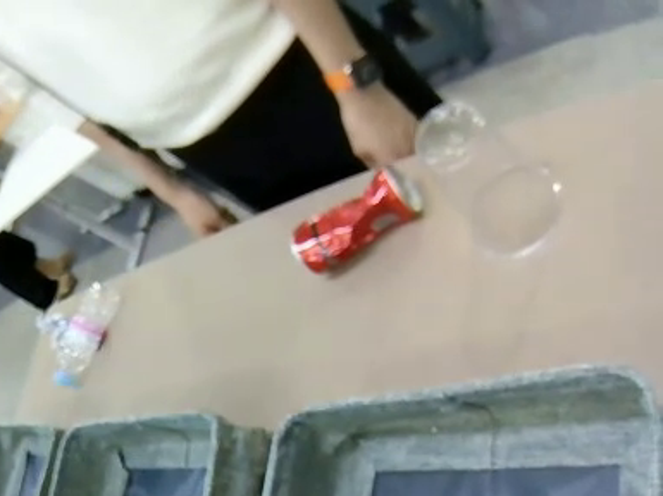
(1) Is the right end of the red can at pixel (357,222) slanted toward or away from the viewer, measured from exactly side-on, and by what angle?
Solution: 18 deg toward
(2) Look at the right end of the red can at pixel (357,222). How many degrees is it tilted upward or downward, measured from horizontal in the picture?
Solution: 33 deg up
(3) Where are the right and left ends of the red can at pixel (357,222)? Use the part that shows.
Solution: (415,184) and (298,260)
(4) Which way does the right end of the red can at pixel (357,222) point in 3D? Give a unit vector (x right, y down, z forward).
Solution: x=0.79, y=-0.50, z=-0.36
